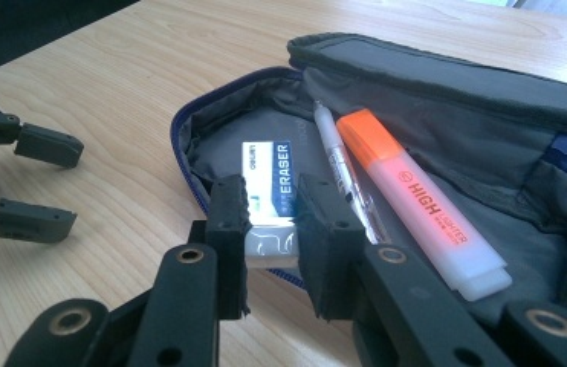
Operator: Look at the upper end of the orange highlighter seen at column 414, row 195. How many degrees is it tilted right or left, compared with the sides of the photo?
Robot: left by 39°
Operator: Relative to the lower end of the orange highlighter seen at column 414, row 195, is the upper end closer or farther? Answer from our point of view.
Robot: farther
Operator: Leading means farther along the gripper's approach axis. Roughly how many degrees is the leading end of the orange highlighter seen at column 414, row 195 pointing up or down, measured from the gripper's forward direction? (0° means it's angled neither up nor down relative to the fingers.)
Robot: up by 33°
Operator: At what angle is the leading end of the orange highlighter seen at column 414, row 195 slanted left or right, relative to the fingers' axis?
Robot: left by 21°
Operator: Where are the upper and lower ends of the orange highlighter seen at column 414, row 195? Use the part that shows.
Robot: column 348, row 113 and column 493, row 294
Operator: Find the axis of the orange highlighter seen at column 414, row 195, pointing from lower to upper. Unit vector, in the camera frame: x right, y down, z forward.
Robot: [-0.37, -0.74, 0.56]
